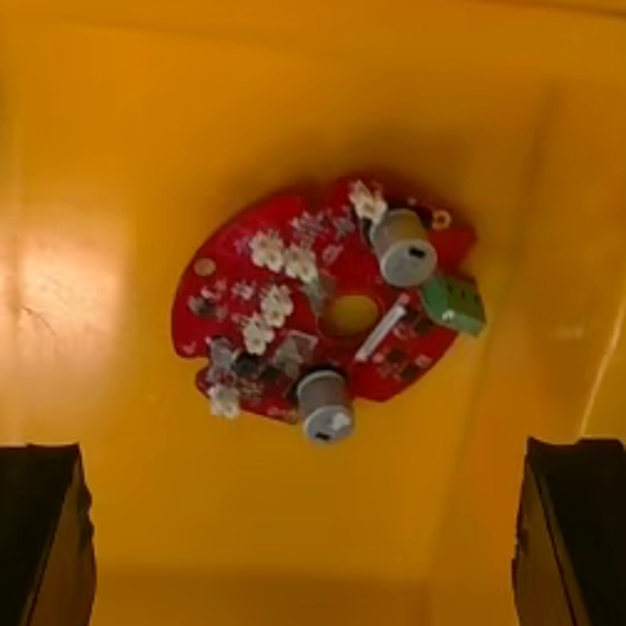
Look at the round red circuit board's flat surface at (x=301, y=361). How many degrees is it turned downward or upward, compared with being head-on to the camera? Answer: 45 degrees down.
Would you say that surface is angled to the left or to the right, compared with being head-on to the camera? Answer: Right.
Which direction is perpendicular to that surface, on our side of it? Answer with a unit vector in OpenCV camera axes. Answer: (0.19, 0.66, -0.72)
